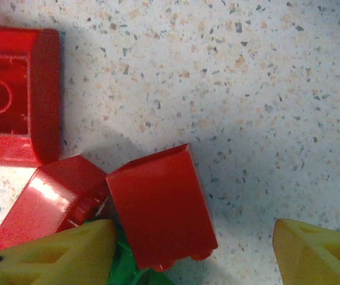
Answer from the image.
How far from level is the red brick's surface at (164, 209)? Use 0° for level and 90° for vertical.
2°

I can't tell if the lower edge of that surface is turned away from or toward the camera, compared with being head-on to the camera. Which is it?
away

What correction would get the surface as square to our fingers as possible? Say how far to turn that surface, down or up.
turn it down by 21°

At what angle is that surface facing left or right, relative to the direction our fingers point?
right by 2°

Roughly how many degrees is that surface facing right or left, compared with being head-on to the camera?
left by 5°

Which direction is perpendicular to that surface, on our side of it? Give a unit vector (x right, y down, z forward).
x=-0.06, y=0.08, z=-0.99

